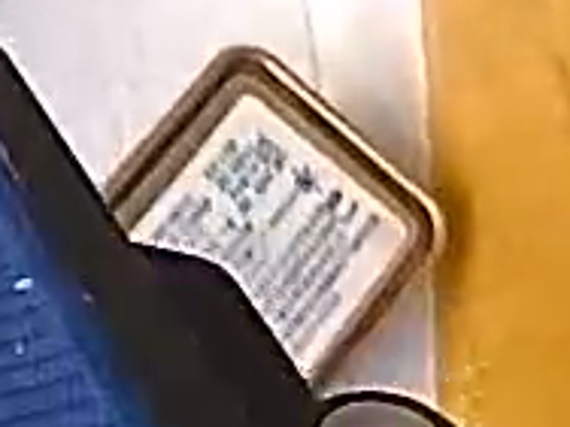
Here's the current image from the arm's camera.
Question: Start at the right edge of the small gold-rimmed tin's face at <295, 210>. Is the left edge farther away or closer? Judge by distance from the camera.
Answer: closer

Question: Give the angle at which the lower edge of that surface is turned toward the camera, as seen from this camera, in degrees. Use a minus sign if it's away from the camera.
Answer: 20

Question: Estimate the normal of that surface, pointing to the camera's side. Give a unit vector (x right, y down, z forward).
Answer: (0.34, -0.32, -0.88)

